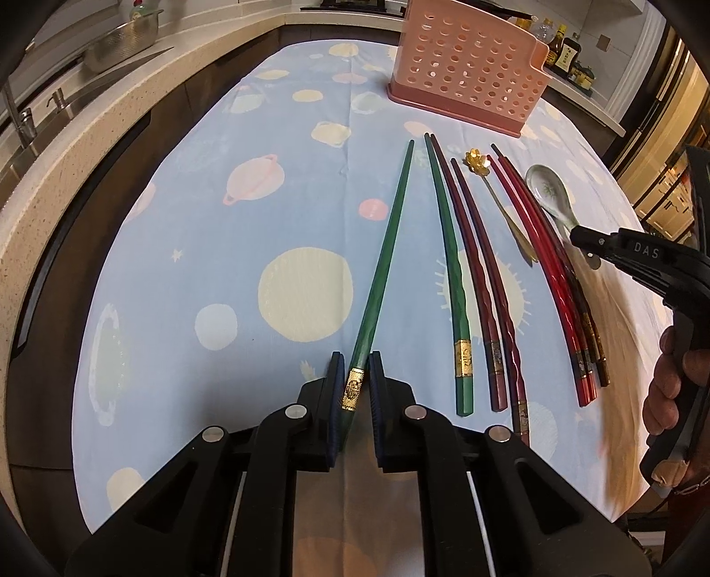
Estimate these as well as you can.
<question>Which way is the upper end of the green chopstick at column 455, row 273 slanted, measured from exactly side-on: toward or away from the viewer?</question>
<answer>away</answer>
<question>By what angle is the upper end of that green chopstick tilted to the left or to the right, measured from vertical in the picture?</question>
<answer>left by 8 degrees</answer>
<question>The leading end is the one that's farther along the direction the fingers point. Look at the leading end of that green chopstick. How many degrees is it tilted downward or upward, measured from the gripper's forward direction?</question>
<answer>up by 48 degrees</answer>
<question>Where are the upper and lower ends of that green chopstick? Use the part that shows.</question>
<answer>column 426, row 133 and column 464, row 416</answer>
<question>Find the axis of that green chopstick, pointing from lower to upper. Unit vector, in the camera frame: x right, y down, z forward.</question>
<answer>[0.06, -0.89, 0.45]</answer>
